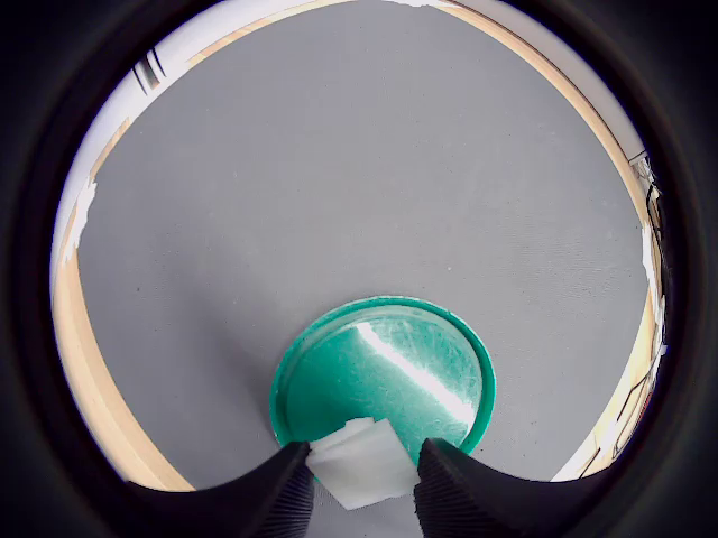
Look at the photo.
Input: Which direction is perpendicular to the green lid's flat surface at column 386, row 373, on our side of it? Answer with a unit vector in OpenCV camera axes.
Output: x=0.04, y=-0.13, z=-0.99
